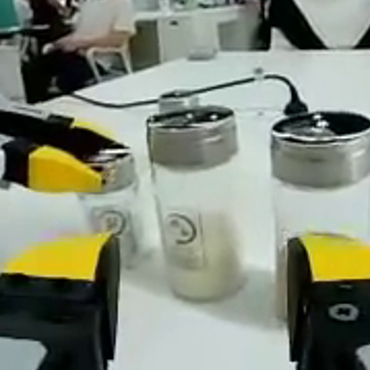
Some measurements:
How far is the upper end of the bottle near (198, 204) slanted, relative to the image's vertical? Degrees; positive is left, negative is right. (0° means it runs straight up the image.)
4
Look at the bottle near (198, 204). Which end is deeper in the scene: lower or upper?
the lower end
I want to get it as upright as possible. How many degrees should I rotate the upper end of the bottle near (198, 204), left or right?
turn it left by 3°
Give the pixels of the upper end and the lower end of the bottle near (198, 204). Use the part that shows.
(191, 107) and (205, 300)
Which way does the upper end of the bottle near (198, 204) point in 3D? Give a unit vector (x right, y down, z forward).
[-0.07, -0.92, -0.39]
